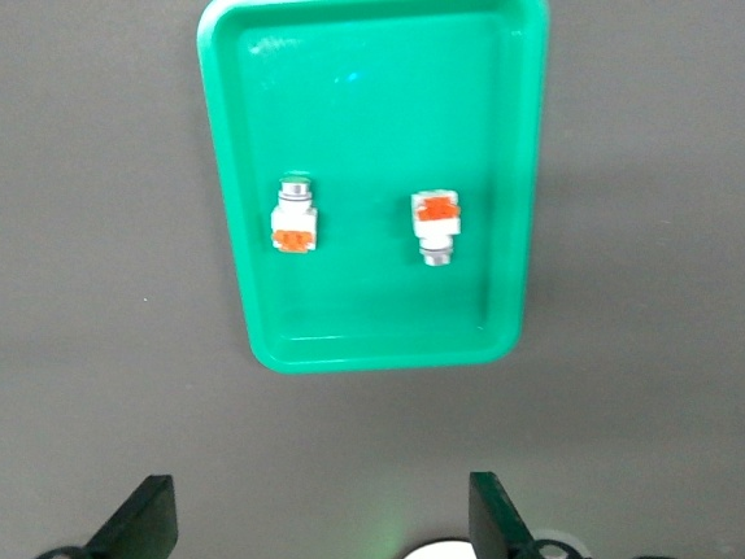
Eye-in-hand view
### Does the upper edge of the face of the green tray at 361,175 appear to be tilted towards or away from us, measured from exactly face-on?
towards

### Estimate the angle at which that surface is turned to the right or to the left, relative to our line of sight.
0 degrees

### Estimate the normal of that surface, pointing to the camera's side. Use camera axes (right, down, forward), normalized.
[0.03, 0.38, -0.93]

